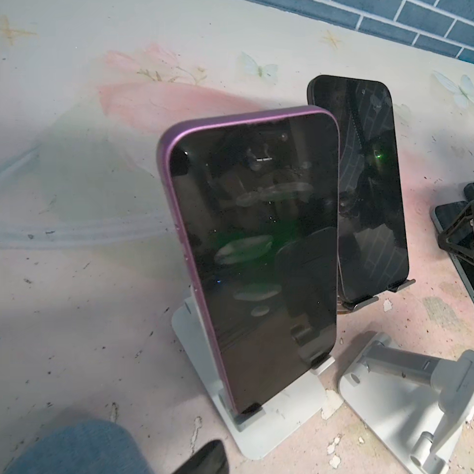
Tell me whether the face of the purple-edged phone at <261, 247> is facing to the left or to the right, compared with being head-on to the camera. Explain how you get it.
Normal (right, down, forward): [0.45, 0.41, -0.79]
Result: to the right
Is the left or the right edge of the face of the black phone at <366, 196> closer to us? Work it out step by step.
Normal (right, down, forward): [0.27, 0.04, -0.96]
Result: the left edge
